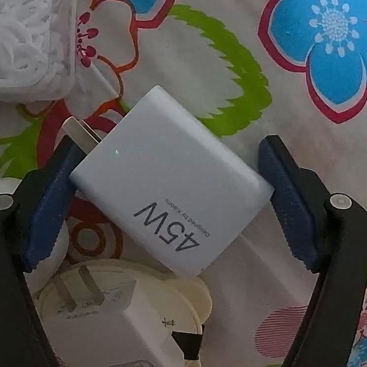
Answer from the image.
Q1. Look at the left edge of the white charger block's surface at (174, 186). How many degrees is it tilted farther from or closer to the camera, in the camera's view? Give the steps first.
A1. Normal (right, down, forward): x=0.05, y=0.09, z=-0.99
Result: closer to the camera by 1°

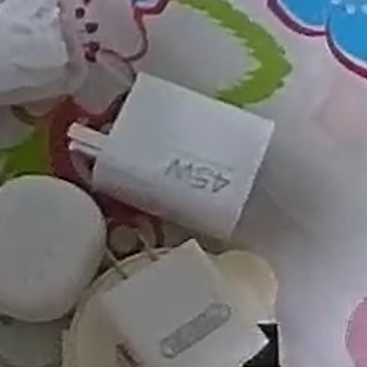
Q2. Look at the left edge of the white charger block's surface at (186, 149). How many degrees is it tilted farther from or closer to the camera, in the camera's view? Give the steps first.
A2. Normal (right, down, forward): x=0.06, y=-0.35, z=-0.93
Result: closer to the camera by 4°

